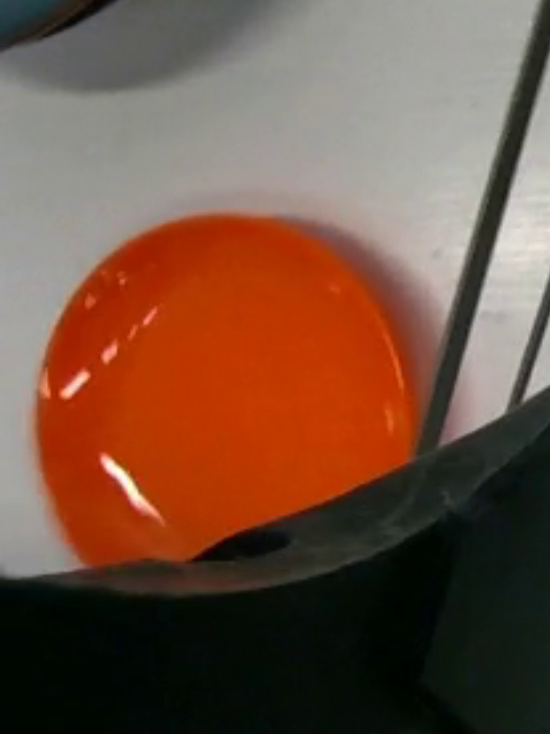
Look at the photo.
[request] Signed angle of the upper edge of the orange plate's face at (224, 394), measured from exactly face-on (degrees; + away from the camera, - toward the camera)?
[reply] -10
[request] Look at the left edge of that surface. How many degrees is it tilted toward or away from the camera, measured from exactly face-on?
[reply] 41 degrees away
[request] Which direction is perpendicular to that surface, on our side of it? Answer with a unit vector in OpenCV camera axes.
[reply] [-0.62, 0.11, -0.77]
